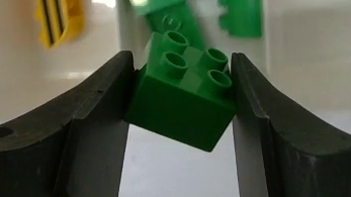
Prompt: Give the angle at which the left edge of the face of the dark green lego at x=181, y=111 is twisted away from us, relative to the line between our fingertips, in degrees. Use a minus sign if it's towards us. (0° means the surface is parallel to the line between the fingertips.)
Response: 4

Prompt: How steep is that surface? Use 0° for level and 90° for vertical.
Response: 21 deg

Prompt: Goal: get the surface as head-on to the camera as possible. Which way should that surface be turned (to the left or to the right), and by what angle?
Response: turn it to the right by 7 deg

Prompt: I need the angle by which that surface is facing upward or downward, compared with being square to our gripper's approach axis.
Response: upward by 27 deg

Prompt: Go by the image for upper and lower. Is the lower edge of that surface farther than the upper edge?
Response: yep

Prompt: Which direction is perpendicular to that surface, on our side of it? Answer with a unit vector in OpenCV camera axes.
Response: (-0.12, 0.58, -0.81)

